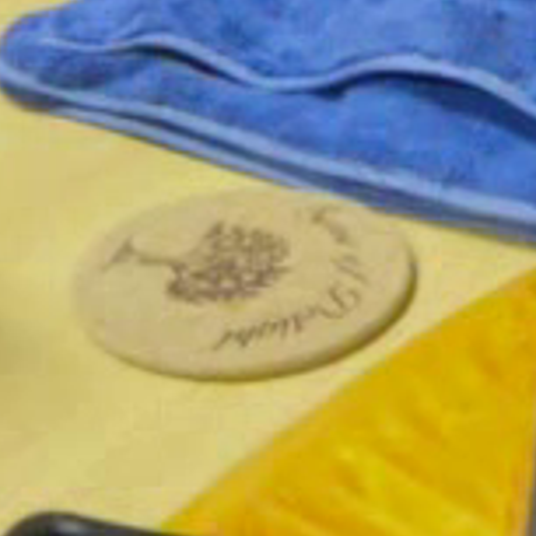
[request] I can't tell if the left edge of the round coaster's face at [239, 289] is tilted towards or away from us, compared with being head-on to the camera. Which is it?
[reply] away
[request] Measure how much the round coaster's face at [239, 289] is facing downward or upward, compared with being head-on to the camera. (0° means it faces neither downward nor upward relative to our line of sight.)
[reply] 50 degrees up
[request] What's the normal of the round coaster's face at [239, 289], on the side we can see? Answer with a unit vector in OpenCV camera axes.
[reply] [-0.21, -0.76, -0.62]
